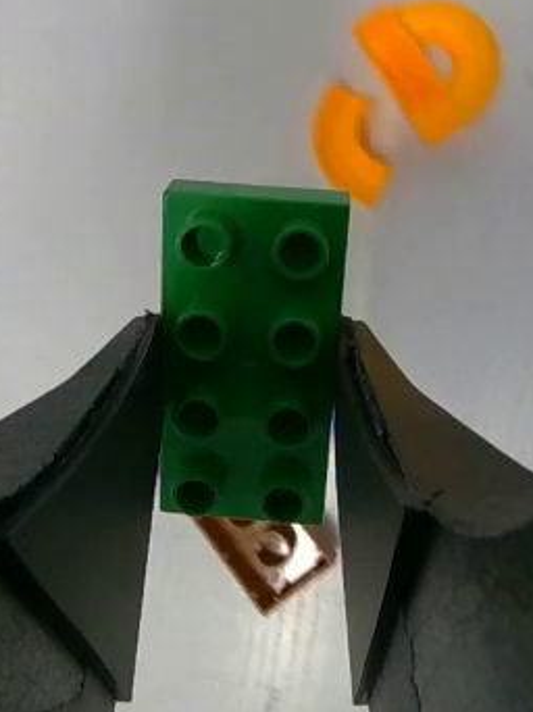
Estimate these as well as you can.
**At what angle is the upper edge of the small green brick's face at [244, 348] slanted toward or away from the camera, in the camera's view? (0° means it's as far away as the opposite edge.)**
22° toward the camera

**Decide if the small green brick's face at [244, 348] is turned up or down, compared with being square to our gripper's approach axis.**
up

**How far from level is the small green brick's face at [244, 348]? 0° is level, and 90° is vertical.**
20°

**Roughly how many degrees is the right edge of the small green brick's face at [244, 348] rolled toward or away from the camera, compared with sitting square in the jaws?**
1° away from the camera

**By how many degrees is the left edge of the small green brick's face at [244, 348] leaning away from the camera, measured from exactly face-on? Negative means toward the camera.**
2

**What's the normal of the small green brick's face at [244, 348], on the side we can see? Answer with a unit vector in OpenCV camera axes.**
(0.00, 0.39, -0.92)

